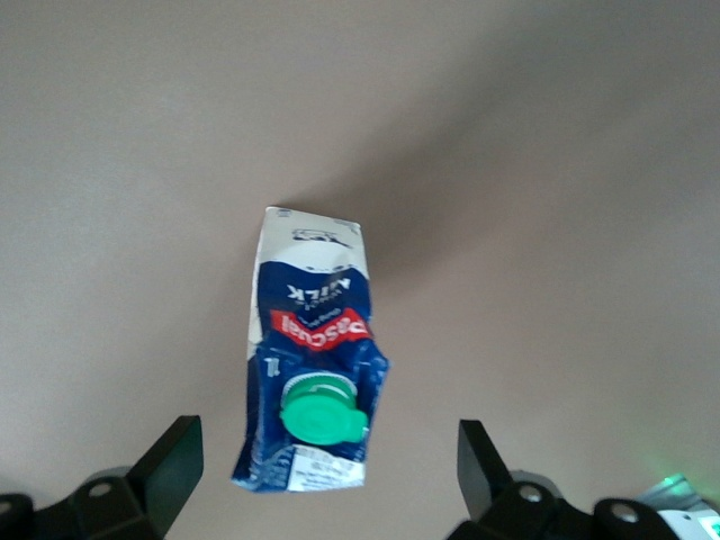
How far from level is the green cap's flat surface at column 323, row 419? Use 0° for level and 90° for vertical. 7 degrees
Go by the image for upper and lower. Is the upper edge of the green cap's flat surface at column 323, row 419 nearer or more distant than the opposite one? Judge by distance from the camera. nearer
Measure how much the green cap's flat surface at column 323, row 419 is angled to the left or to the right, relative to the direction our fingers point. 2 degrees to the left
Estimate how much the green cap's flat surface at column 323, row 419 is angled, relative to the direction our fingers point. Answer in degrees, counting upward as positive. -23
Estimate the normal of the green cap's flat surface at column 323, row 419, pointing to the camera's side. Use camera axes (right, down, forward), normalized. [-0.02, 0.48, -0.87]
